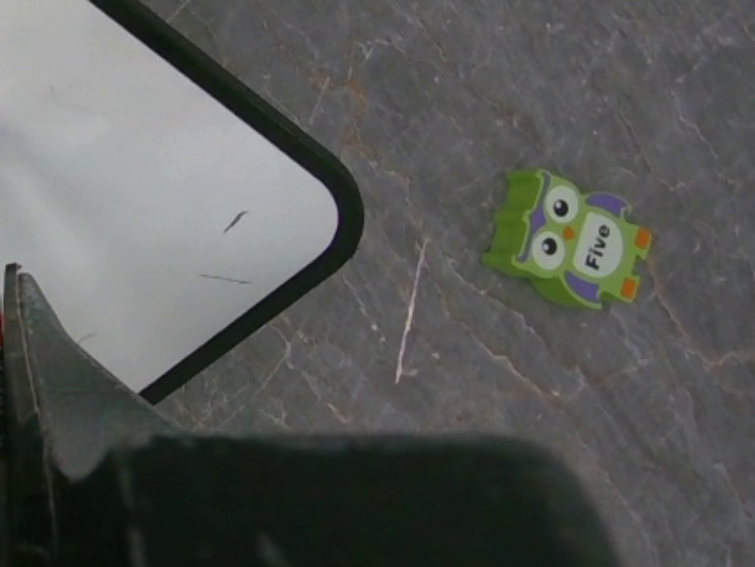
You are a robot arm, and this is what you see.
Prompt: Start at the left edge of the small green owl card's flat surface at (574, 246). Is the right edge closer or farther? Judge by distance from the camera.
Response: farther

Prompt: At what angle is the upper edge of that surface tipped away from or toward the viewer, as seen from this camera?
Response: 1° toward

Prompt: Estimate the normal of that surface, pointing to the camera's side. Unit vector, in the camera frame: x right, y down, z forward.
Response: x=0.57, y=0.06, z=-0.82

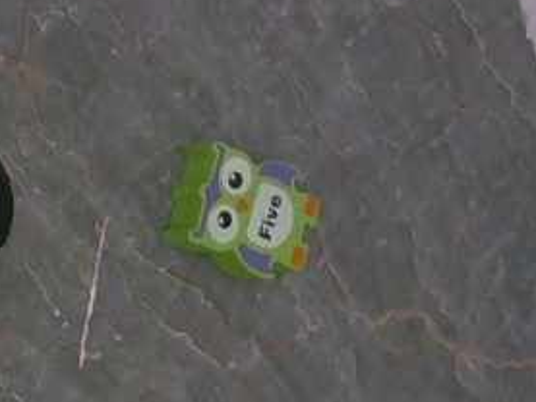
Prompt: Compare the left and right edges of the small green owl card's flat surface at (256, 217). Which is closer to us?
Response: left

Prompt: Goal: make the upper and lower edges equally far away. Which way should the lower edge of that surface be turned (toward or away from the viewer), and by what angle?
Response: 0°

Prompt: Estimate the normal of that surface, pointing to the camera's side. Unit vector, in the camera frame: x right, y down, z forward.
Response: x=0.70, y=-0.02, z=-0.71

